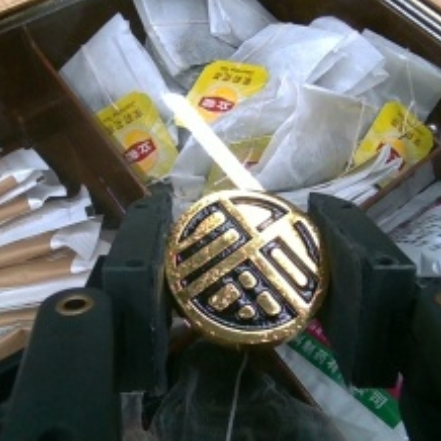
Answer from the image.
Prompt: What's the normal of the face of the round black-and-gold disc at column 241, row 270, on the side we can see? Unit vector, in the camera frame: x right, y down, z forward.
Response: x=-0.01, y=-0.37, z=-0.93

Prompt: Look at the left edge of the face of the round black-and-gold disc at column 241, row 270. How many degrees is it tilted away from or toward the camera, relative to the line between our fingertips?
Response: away from the camera by 3 degrees

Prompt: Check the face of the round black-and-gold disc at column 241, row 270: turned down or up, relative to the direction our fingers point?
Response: up

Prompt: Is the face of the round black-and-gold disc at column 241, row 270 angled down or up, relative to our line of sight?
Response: up

